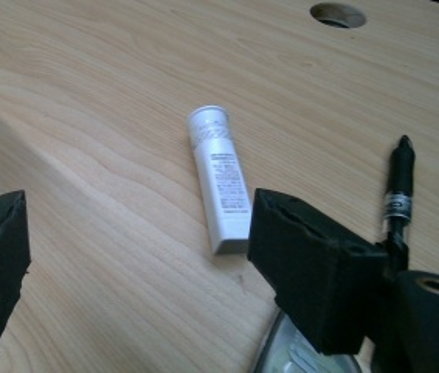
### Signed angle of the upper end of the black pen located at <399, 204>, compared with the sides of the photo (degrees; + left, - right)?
-5

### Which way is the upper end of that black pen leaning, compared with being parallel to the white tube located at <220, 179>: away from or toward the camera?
away

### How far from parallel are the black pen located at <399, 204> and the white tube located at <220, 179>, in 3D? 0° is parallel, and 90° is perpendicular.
28 degrees

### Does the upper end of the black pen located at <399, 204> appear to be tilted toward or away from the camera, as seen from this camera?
away

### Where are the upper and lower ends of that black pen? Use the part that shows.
<405, 136> and <393, 272>

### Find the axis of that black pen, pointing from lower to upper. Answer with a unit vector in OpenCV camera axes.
(0.31, -0.74, 0.60)

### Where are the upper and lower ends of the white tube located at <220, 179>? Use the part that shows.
<205, 106> and <235, 253>

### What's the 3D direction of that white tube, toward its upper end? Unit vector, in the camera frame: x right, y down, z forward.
(-0.16, -0.84, 0.53)

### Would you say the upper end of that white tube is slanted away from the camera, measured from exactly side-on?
yes

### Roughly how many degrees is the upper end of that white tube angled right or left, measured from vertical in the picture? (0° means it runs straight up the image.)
12 degrees left

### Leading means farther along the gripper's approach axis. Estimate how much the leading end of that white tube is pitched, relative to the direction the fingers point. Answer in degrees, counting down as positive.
-39

